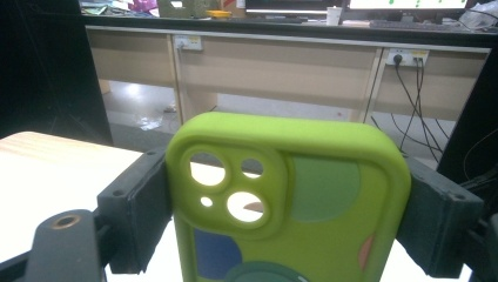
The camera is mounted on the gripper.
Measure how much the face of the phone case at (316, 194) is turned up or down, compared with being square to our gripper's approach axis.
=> 0°
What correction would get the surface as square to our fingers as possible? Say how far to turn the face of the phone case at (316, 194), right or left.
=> turn it right by 9°
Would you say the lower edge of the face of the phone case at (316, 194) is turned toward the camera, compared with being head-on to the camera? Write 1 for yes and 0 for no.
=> 0
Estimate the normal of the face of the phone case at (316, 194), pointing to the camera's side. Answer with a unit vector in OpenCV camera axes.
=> x=-0.15, y=0.30, z=-0.94
